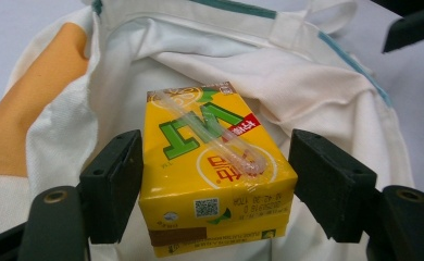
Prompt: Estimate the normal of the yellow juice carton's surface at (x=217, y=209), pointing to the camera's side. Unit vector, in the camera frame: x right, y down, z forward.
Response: (0.22, 0.40, -0.89)

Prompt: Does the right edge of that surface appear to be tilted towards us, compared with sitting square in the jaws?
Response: No

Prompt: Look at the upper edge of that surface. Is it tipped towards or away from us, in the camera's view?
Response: Towards us

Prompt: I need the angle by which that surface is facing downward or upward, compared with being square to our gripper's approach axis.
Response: 7° downward

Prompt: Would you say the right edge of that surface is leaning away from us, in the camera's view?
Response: Yes

